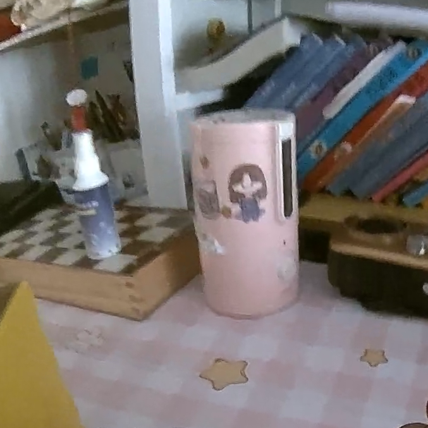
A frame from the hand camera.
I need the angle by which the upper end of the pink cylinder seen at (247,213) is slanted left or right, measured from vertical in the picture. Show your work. Ends: upper (246,109); lower (252,317)
Result: left by 2°
